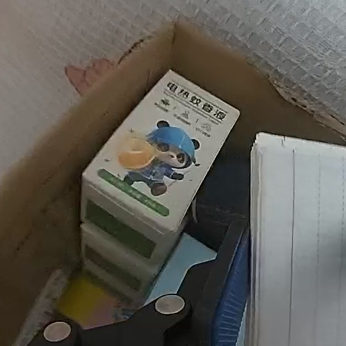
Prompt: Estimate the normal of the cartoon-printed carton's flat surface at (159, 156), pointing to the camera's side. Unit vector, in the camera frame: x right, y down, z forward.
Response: x=0.25, y=-0.46, z=-0.85

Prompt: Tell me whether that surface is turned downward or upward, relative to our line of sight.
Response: Up.

